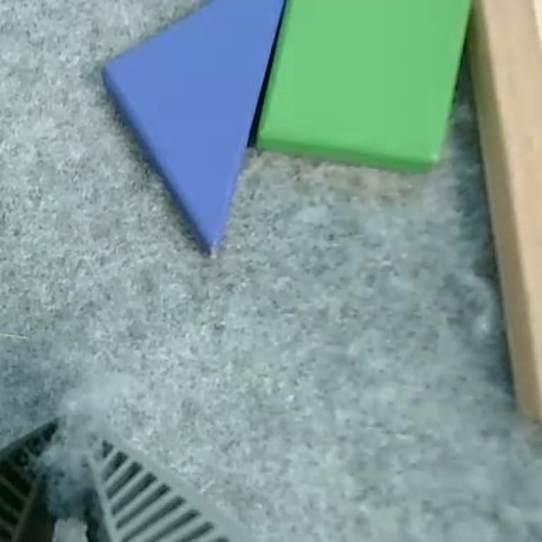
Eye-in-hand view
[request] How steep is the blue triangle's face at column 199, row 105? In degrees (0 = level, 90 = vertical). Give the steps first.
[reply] Normal (right, down, forward): [0.10, -0.23, -0.97]
Up: [0.08, -0.23, -0.97]
Result: 2 degrees
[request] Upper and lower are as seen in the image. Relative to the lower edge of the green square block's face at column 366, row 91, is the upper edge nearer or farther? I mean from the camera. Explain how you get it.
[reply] Normal (right, down, forward): [0.10, -0.19, -0.98]
Result: Farther
